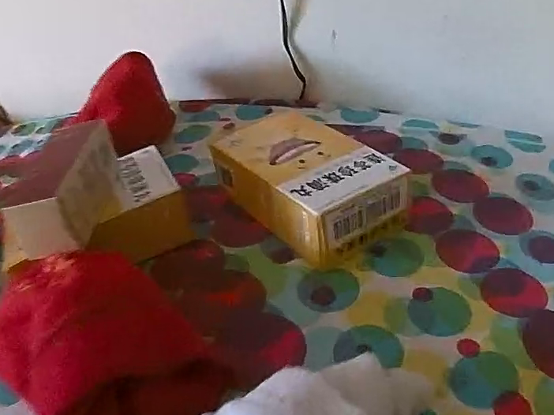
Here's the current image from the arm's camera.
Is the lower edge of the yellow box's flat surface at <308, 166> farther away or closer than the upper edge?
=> Closer.
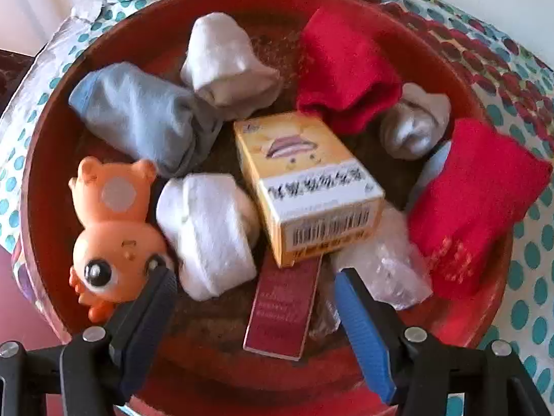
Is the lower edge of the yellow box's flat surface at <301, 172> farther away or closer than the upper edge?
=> Closer.
